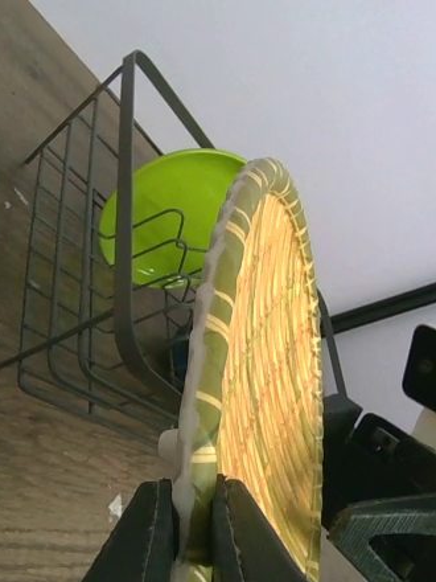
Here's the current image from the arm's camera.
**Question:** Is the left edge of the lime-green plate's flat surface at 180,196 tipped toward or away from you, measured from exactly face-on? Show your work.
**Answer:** Normal (right, down, forward): [0.26, 0.60, -0.76]
Result: toward

